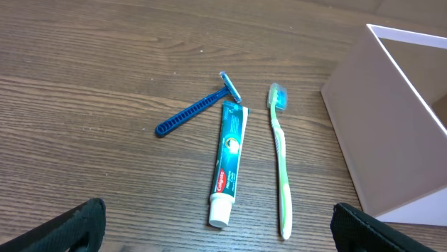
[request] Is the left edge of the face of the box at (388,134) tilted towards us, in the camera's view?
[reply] no
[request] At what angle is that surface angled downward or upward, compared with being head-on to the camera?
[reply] 10 degrees up
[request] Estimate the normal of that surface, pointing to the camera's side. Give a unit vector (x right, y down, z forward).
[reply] x=-0.98, y=-0.13, z=-0.13
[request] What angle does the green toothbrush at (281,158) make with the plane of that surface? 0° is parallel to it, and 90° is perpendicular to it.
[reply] 3 degrees
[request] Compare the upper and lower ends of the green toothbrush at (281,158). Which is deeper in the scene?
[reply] upper
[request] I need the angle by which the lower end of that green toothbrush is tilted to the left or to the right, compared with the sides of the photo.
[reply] 6 degrees right
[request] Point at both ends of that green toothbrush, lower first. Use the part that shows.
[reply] (289,239) and (273,83)
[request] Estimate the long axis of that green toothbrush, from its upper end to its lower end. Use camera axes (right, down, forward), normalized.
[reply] x=-0.07, y=0.77, z=-0.63
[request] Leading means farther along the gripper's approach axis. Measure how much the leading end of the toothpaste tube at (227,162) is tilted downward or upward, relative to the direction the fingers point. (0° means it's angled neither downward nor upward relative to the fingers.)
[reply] 22 degrees up
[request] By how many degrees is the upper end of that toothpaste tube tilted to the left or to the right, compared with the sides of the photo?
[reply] 8 degrees right
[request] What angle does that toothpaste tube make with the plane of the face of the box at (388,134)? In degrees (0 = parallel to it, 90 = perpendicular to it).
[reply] 7 degrees
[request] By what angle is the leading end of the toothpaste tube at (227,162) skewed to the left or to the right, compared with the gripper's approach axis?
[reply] 8 degrees right
